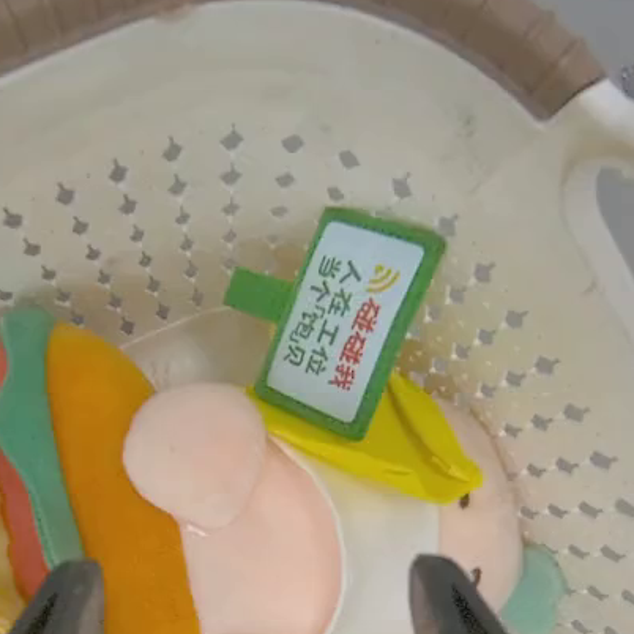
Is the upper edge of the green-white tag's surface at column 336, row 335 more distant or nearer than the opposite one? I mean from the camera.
More distant.

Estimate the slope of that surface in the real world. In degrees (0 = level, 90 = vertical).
42 deg.

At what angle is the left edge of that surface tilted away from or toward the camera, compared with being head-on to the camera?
34 deg away.

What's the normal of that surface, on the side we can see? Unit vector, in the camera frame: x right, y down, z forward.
x=-0.57, y=-0.20, z=-0.80

